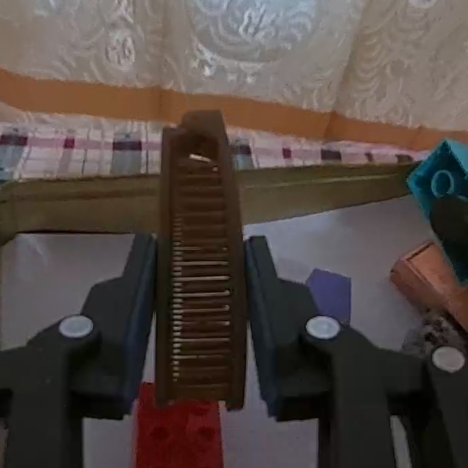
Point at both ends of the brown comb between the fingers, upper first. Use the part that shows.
x=196, y=110 and x=203, y=411
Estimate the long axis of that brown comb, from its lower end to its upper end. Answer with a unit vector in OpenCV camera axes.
x=-0.07, y=-0.88, z=0.47
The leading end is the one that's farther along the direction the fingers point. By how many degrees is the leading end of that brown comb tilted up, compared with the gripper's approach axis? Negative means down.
34
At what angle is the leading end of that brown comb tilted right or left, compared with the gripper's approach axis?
left by 1°
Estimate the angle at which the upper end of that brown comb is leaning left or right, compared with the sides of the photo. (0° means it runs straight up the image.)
left by 1°
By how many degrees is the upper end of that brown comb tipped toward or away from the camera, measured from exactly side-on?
away from the camera by 28°
